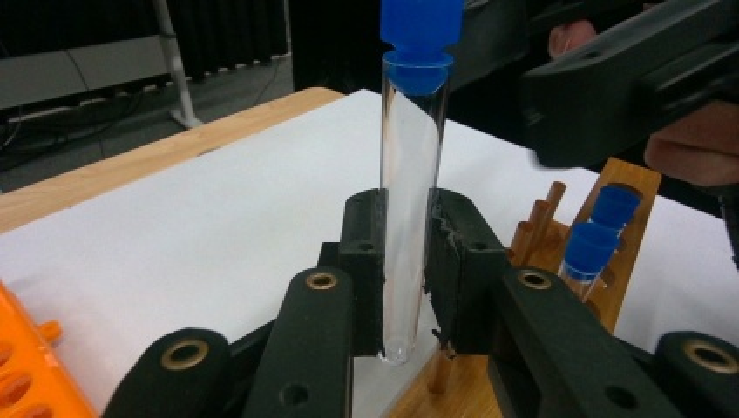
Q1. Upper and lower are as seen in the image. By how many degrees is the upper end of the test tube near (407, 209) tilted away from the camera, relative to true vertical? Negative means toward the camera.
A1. 5

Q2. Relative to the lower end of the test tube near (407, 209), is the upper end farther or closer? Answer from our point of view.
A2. Closer.

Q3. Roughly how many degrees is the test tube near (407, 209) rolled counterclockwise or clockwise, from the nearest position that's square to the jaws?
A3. Clockwise by 1 degree.

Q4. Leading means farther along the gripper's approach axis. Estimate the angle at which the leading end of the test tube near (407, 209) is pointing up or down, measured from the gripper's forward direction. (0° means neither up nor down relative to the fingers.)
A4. Down by 75 degrees.

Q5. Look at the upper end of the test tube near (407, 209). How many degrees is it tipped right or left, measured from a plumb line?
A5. Left by 4 degrees.

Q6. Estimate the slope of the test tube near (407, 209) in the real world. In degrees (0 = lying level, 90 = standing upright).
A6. 83 degrees.

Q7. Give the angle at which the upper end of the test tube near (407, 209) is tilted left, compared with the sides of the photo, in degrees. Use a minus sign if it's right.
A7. -4

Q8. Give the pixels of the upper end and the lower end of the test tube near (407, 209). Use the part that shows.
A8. (418, 52) and (395, 364)

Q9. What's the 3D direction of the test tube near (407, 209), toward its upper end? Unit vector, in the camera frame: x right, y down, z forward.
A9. [0.01, -0.84, -0.54]

